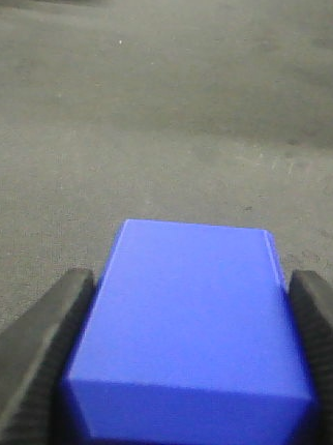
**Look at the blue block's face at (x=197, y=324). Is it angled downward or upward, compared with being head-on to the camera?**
Upward

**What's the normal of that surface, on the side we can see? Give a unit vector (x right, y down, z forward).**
[0.06, -0.90, -0.42]

